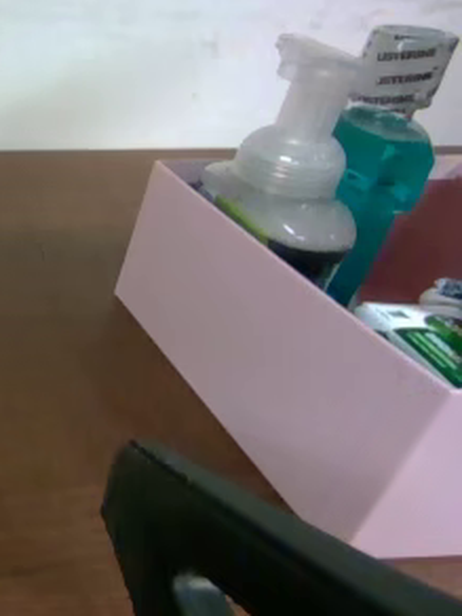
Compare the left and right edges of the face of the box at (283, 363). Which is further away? left
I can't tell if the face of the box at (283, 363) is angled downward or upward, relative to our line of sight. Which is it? down
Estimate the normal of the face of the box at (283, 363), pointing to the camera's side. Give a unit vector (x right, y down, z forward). x=-0.81, y=0.08, z=-0.57
